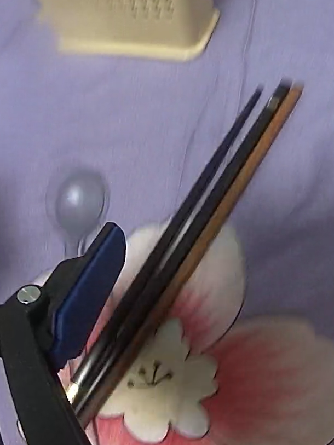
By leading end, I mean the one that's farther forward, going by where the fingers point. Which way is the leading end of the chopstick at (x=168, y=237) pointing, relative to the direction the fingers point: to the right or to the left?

to the right

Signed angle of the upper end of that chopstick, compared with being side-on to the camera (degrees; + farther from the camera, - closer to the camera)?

13

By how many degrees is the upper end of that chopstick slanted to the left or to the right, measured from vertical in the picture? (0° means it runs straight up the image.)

to the right by 32 degrees

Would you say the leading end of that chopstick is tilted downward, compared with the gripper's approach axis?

no

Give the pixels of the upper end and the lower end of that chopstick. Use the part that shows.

(x=261, y=88) and (x=78, y=383)

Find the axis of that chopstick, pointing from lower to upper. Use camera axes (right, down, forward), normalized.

x=0.52, y=-0.83, z=0.21

